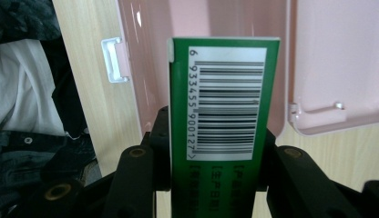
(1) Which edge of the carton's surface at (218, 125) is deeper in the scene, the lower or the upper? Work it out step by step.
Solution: Normal (right, down, forward): [0.05, 0.31, -0.95]
Result: Lower
